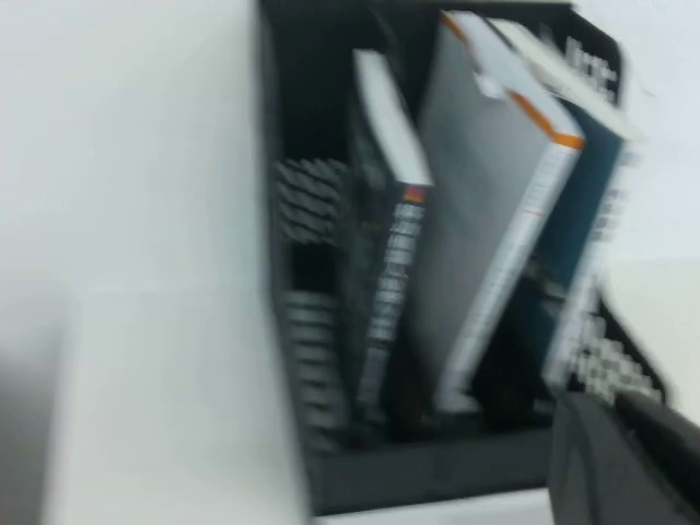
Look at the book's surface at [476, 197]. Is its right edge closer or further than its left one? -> closer
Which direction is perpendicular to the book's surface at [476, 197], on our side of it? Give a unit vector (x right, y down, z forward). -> x=-0.95, y=-0.05, z=-0.31
